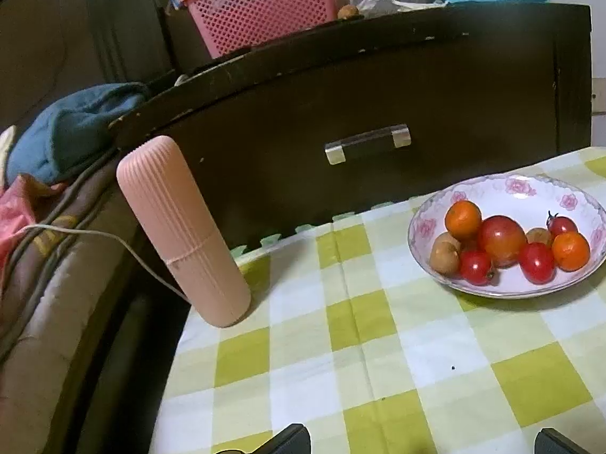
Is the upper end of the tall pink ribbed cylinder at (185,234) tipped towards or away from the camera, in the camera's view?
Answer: towards
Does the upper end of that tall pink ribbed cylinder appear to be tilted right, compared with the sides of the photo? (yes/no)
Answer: no
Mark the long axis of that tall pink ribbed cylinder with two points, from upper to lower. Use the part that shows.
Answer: (143,144) and (235,322)
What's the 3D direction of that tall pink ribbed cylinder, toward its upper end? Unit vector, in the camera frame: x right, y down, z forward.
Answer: x=-0.31, y=-0.83, z=-0.46
